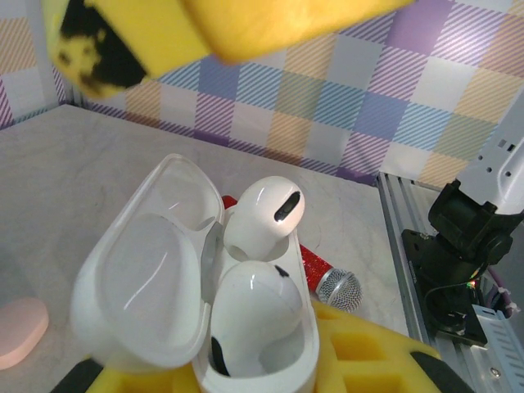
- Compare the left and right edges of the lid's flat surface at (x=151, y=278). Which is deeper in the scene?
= the right edge
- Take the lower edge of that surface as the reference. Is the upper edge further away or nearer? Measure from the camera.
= further away
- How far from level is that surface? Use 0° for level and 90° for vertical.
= 34°
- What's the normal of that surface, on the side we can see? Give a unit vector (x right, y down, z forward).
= (0.69, -0.67, -0.28)
